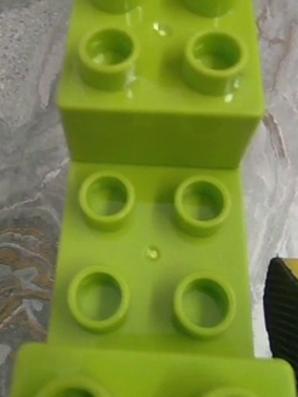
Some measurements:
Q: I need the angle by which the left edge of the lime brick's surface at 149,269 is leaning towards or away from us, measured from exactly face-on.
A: towards us by 1 degree
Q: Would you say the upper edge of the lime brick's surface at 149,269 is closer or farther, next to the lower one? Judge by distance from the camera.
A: farther
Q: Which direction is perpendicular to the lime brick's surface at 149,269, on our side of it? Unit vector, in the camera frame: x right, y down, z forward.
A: x=0.02, y=-0.37, z=-0.93
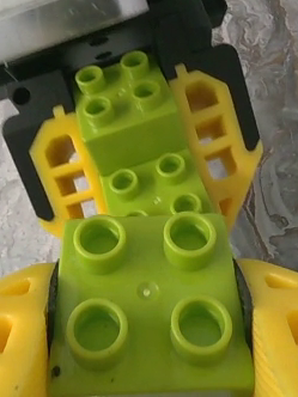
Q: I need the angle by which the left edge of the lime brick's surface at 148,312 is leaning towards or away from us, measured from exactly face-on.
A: away from us by 4 degrees
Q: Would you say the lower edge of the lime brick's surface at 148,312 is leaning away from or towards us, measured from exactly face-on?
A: towards us
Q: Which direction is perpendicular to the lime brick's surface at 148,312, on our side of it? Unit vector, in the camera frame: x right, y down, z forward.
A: x=-0.06, y=-0.57, z=-0.82
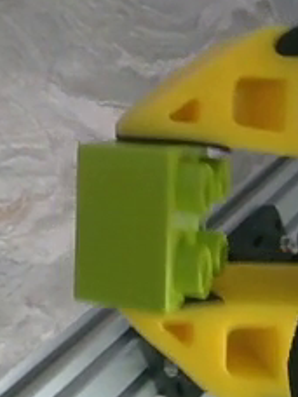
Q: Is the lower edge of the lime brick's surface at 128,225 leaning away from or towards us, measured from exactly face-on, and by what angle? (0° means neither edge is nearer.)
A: away from us by 11 degrees
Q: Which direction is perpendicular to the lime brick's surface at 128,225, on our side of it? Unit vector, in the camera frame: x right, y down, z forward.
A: x=-0.27, y=0.14, z=-0.95
